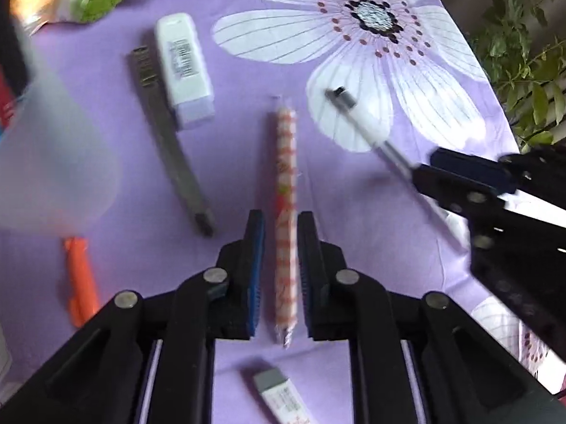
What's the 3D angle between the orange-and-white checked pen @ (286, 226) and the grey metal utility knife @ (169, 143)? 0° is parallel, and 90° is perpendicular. 28 deg
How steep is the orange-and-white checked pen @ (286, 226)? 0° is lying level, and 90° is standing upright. 0 deg
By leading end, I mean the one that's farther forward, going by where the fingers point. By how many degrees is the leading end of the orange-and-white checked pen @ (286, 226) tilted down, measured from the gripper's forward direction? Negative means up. -53
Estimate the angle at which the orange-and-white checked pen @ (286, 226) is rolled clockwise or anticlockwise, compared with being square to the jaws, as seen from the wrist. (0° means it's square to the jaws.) 0 deg
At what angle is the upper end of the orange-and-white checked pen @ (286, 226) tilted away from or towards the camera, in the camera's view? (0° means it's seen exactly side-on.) away from the camera by 7 deg
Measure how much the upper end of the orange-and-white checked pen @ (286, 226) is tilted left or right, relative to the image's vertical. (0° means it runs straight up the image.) 0 deg
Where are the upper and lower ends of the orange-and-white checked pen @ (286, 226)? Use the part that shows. (286, 103) and (286, 347)
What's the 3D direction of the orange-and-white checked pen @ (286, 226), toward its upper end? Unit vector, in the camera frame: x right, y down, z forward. x=0.01, y=-0.99, z=0.15
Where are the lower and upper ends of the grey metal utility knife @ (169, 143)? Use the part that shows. (208, 236) and (138, 47)
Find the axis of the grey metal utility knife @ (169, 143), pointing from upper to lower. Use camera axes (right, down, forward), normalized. x=0.44, y=0.90, z=0.01
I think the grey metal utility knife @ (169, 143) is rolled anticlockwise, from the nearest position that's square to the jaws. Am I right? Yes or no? yes
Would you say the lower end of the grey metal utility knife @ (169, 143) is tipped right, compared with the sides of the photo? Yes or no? yes
